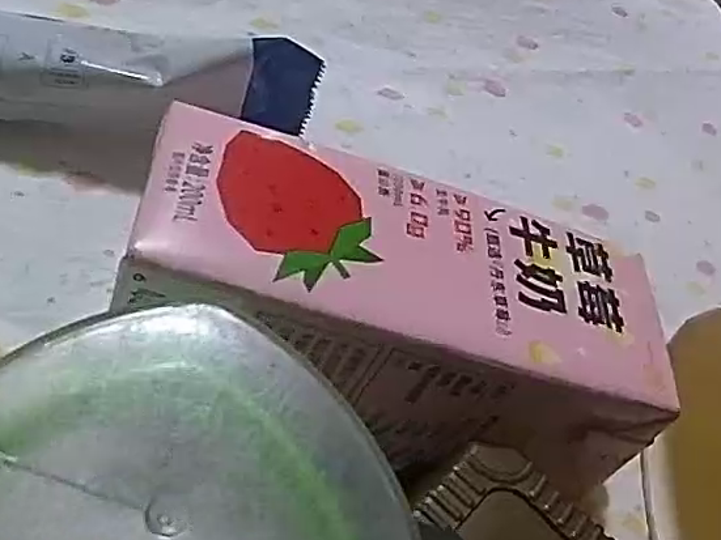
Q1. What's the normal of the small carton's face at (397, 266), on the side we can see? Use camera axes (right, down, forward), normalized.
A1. (0.39, -0.61, -0.69)

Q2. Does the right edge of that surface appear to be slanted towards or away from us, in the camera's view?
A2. away from us

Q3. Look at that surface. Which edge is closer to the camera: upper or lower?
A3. the lower edge

